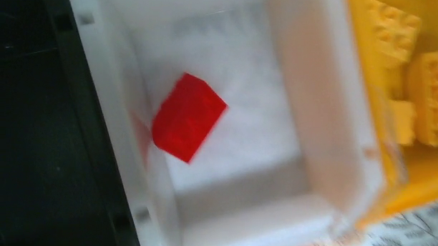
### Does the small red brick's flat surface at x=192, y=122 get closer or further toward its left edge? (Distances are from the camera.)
Closer.

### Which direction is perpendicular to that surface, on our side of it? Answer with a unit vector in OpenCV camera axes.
x=0.28, y=0.18, z=-0.94

